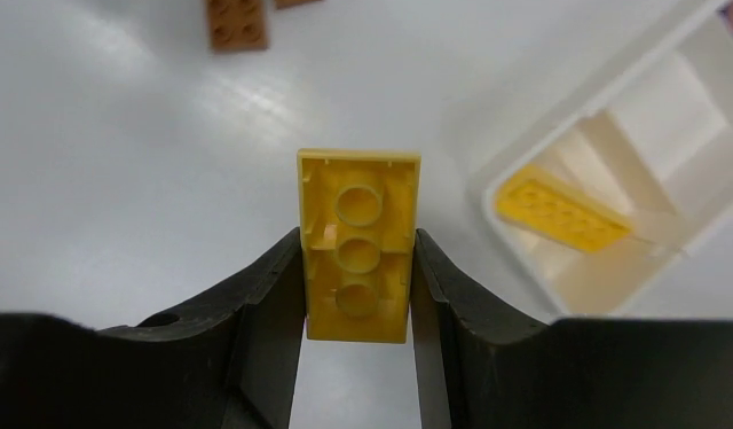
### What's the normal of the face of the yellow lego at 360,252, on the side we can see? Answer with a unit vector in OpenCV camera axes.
[-0.05, 0.31, -0.95]

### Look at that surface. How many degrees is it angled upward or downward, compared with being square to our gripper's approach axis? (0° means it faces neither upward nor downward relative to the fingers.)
up by 36 deg

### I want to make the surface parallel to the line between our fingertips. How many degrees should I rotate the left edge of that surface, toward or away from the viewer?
turn it toward the viewer by 1 deg

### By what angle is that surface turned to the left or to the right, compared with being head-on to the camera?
left by 4 deg

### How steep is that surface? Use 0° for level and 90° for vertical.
14 deg

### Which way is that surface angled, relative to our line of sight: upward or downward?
down

